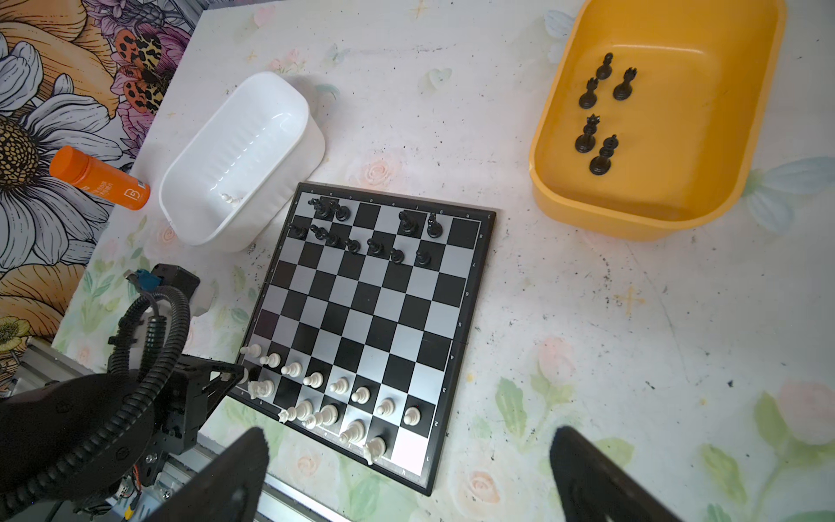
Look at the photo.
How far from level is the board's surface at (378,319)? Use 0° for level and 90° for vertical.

0 degrees.

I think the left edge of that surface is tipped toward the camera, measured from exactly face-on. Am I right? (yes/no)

No.

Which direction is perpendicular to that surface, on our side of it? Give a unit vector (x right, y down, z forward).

x=-0.25, y=-0.29, z=-0.92

